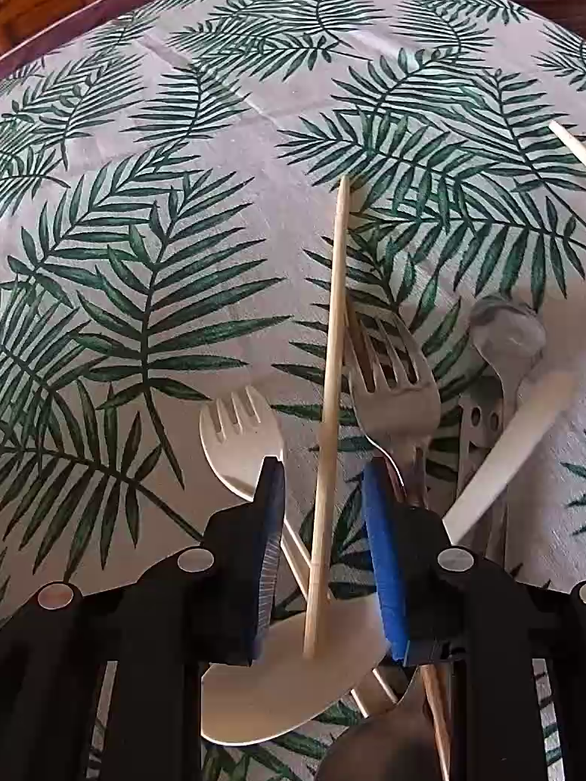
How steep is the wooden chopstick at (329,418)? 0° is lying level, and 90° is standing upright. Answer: 6°.
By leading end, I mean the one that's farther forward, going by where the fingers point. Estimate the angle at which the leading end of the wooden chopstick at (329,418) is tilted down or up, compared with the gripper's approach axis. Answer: Up by 43°.
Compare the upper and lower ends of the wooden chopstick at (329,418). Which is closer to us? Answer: Lower.
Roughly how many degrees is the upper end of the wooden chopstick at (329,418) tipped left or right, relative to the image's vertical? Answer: Right by 4°.
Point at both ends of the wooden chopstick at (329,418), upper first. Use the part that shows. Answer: (344,175) and (313,659)
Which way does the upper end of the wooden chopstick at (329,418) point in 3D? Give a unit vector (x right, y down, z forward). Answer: [0.10, -0.88, 0.46]
